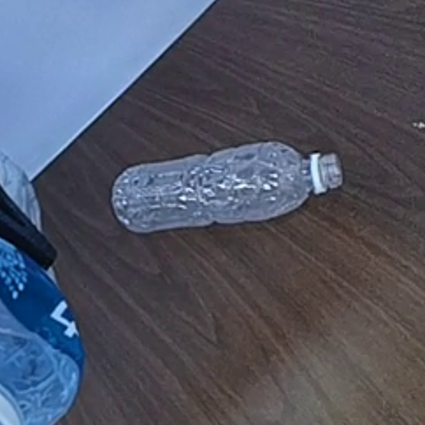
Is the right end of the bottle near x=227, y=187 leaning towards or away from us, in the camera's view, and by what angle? 22° towards.
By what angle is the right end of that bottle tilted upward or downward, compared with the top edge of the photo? 10° up.
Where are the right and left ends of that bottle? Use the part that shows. x=341, y=166 and x=112, y=206
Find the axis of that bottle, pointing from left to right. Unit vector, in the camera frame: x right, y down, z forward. (0.92, -0.13, -0.38)
